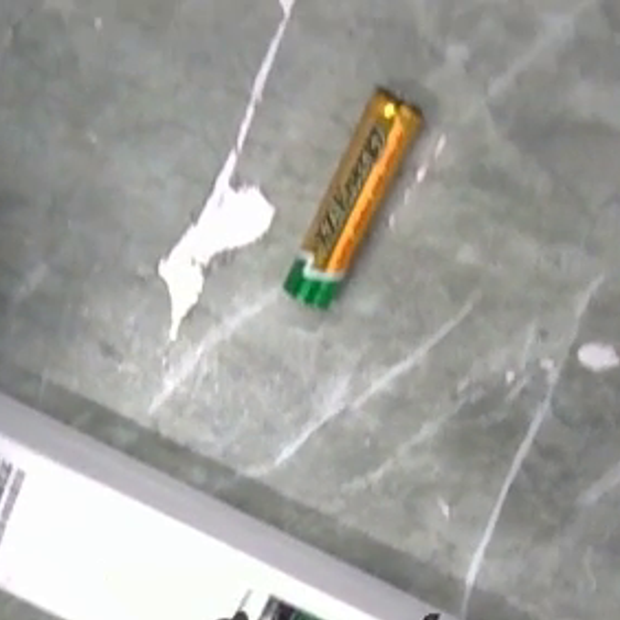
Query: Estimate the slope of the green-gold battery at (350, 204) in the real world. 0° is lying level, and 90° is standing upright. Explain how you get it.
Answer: Ends: upper (403, 99); lower (301, 302)
Axis, lower to upper (right, down, forward): (0.46, -0.87, -0.18)
Up: (-0.16, 0.17, -0.97)
Result: 3 degrees
